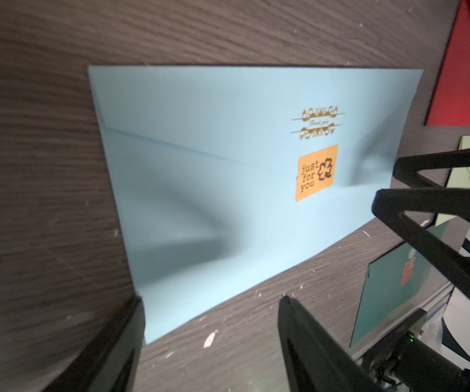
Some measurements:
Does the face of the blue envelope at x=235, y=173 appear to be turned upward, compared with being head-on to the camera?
no

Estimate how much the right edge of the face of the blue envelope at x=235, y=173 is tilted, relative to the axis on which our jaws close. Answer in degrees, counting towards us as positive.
-29

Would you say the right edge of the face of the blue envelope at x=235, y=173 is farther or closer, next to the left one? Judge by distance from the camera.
farther

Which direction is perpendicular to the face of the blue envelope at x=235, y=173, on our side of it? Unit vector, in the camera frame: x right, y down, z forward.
x=0.59, y=0.30, z=-0.75

